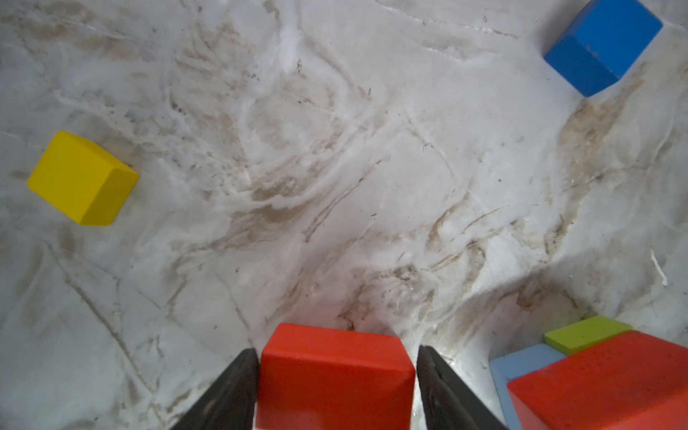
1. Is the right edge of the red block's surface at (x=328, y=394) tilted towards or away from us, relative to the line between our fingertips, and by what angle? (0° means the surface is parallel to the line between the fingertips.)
3 deg towards
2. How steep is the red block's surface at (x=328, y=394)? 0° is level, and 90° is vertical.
2 deg
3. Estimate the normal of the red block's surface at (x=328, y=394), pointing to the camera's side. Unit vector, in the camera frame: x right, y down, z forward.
[-0.02, -0.02, -1.00]
